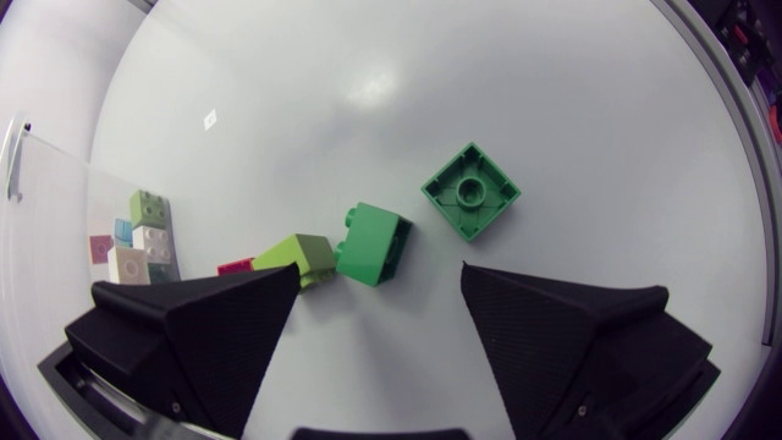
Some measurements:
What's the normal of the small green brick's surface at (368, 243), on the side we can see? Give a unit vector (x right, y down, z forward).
x=-0.24, y=-0.10, z=-0.97
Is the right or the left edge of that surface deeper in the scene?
left
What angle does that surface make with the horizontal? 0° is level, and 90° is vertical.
0 deg
